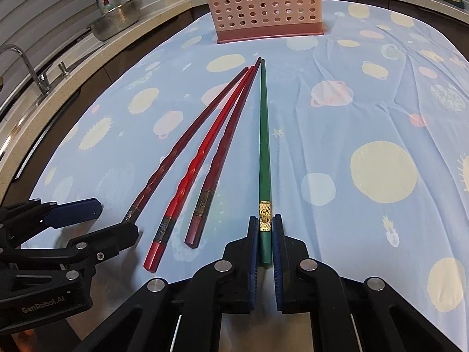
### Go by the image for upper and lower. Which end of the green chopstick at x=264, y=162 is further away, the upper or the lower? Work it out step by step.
Ends: upper x=263, y=59; lower x=266, y=266
Axis, lower to upper (right, down, forward): (0.07, -0.81, 0.58)
Result: The upper end

